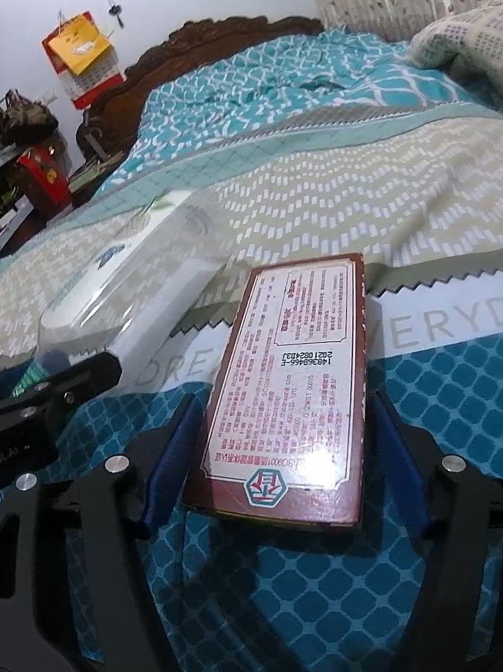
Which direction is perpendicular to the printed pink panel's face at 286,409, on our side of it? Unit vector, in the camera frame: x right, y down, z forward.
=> x=-0.35, y=-0.62, z=-0.70
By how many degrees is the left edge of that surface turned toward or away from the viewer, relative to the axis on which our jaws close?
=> Away by 17 deg
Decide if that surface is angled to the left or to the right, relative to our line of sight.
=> Left
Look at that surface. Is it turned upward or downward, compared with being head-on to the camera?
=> Up
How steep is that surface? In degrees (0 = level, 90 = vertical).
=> 1 deg
